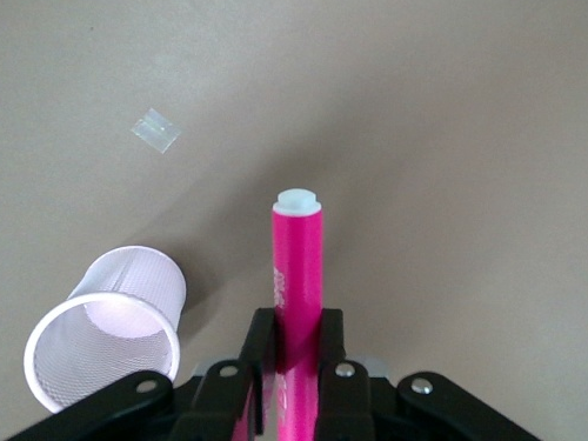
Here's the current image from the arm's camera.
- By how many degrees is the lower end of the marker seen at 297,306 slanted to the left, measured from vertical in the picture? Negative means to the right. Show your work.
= Ends: lower 299,440; upper 296,189
Result: -1
